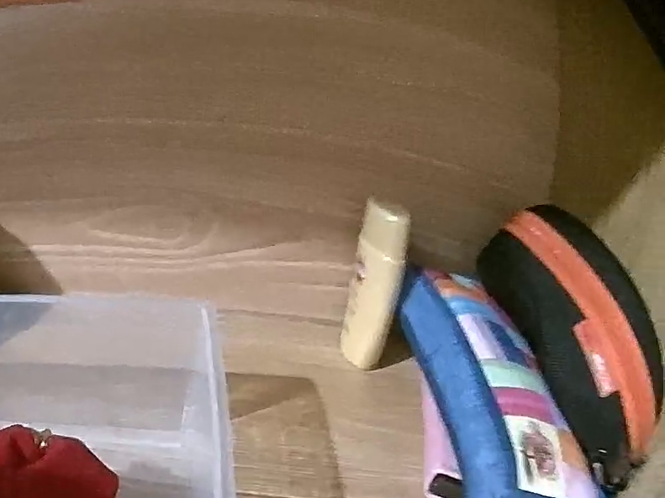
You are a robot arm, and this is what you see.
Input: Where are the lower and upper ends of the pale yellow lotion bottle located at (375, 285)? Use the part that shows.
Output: (355, 365) and (389, 203)
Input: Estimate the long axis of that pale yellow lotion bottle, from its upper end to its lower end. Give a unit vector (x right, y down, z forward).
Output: [-0.18, 0.90, 0.39]
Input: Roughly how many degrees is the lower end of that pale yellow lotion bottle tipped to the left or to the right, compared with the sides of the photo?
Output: 12° to the left
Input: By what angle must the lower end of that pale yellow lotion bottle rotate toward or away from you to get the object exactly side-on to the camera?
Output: turn it 26° toward me
